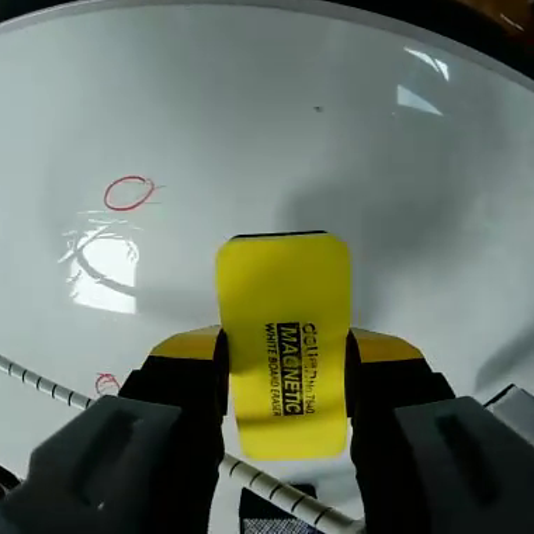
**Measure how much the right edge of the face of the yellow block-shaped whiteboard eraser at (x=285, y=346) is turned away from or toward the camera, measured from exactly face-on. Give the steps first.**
Normal (right, down, forward): x=-0.06, y=0.14, z=-0.99
Result: 0°

